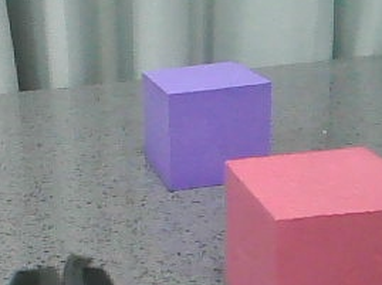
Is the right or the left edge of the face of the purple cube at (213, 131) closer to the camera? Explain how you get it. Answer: Normal (right, down, forward): [0.29, 0.32, -0.90]
Result: left
